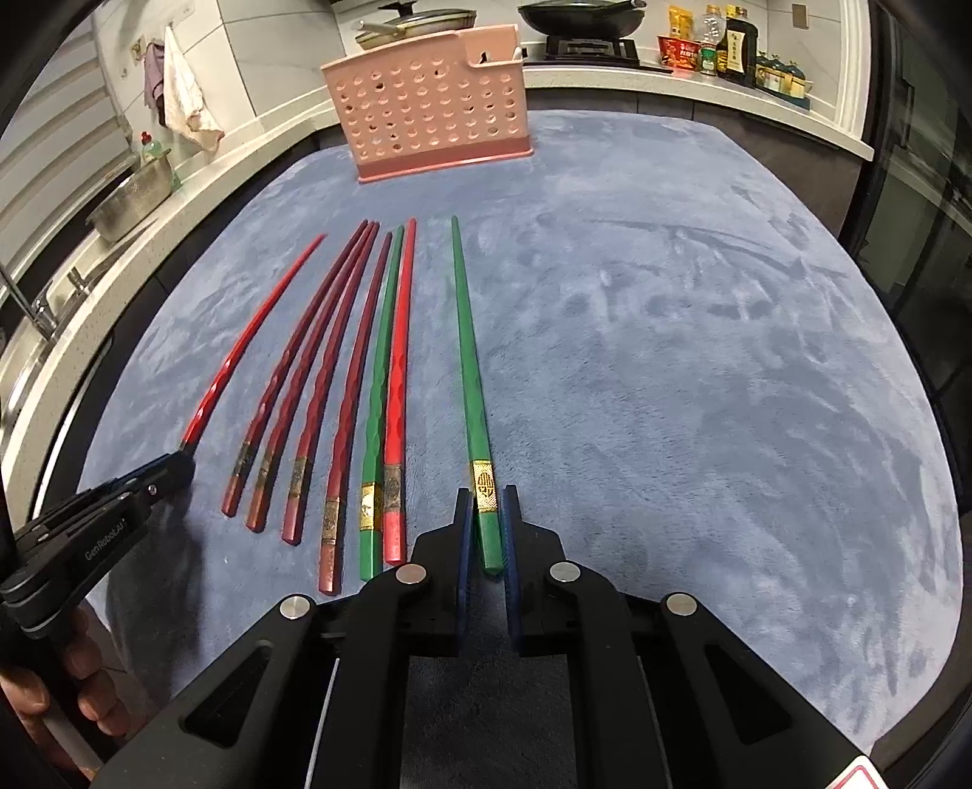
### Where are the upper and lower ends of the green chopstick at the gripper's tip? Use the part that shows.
(x=454, y=216) and (x=494, y=575)

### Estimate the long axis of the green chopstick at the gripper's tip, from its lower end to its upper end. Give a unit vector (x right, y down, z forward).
[-0.11, -0.79, 0.61]

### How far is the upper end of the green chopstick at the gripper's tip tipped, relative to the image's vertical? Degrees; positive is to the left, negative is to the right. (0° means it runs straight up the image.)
6

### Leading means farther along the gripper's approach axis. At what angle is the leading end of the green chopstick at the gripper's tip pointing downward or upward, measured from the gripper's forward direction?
up by 40 degrees

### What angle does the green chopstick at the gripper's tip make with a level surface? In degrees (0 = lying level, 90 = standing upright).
2 degrees

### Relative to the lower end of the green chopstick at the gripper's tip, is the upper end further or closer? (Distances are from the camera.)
further

